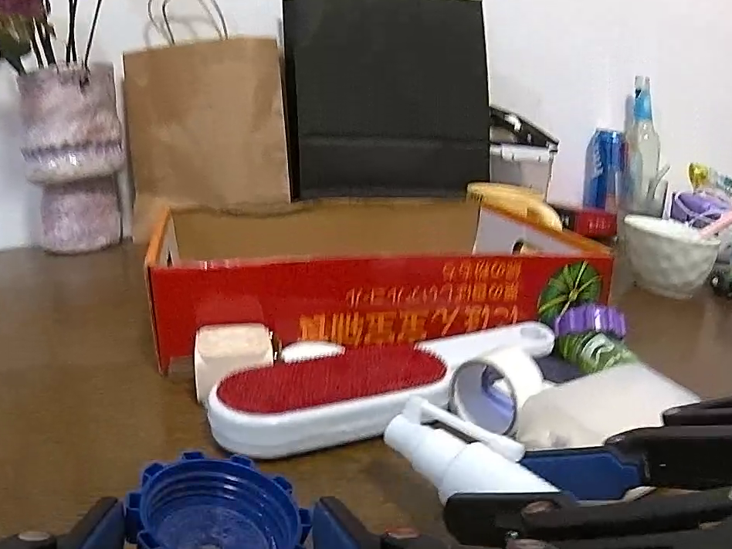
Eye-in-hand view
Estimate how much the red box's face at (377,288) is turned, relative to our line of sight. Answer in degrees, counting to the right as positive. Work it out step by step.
Normal (right, down, forward): [0.29, 0.30, -0.91]
Result: 19
